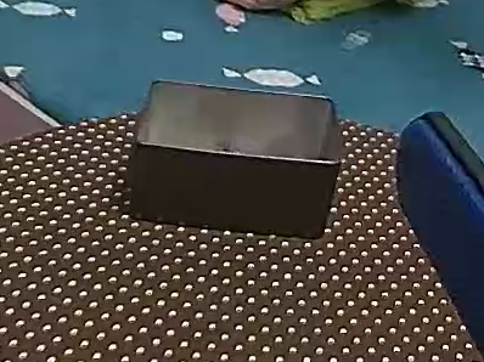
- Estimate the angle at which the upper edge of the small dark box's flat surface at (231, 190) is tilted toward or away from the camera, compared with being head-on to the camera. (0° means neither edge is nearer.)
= 36 deg toward the camera
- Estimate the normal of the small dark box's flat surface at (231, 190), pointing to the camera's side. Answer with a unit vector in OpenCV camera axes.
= x=-0.04, y=0.58, z=-0.81
